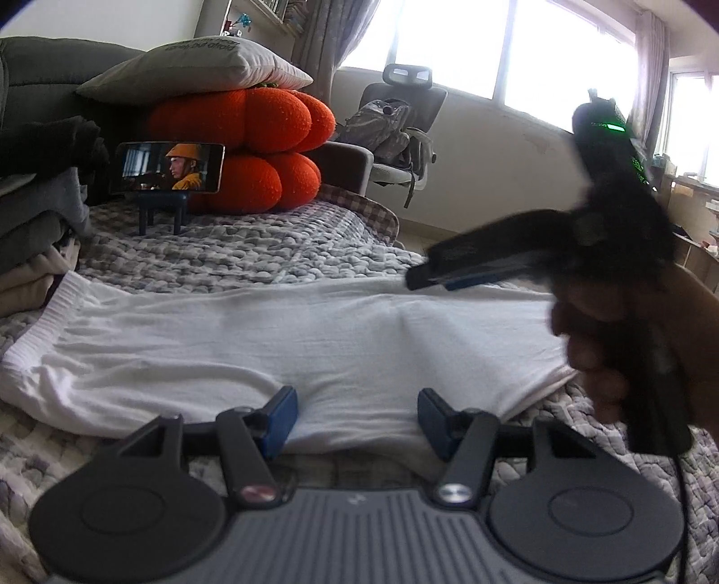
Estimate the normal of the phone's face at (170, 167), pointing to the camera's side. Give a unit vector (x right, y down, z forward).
(0.42, 0.01, -0.91)
